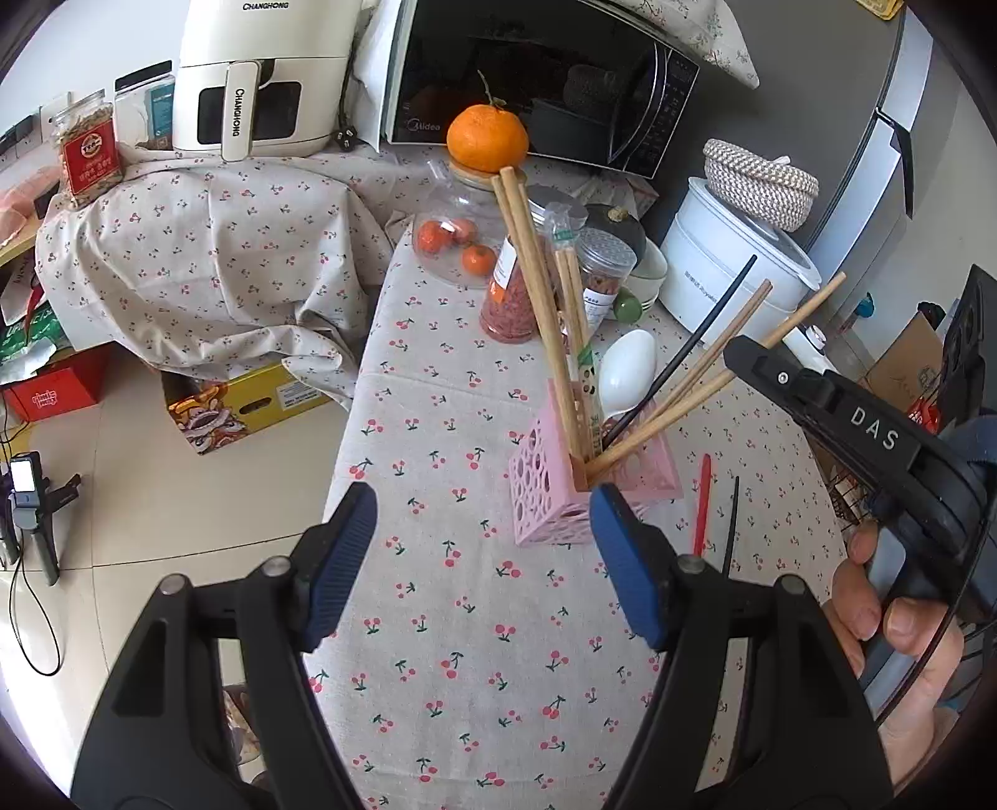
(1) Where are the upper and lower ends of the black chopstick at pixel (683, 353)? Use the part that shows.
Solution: (755, 254) and (602, 446)
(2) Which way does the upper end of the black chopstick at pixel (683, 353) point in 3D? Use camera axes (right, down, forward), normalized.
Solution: x=0.66, y=-0.74, z=-0.17
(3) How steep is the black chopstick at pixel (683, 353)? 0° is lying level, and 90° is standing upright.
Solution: 46 deg
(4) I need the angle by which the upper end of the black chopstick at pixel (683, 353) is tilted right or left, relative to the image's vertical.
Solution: 39 deg right
